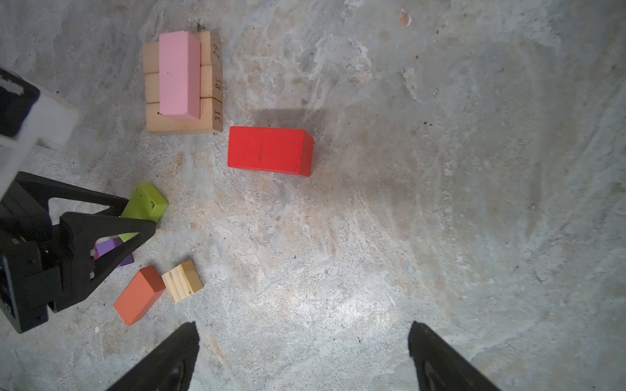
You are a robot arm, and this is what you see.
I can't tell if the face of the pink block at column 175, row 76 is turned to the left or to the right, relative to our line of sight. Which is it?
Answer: to the left
